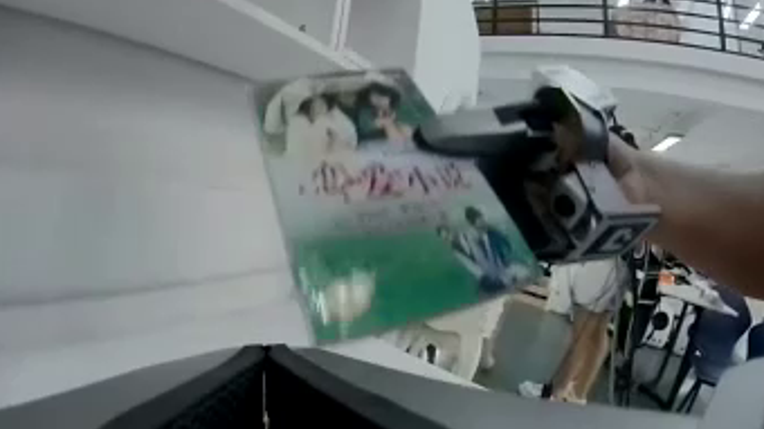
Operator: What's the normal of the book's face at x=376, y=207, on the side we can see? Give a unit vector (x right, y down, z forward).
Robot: [0.26, -0.52, -0.81]
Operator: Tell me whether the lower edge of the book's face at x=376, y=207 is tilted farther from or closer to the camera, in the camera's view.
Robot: closer
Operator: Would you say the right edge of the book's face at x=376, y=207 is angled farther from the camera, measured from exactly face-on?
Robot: yes
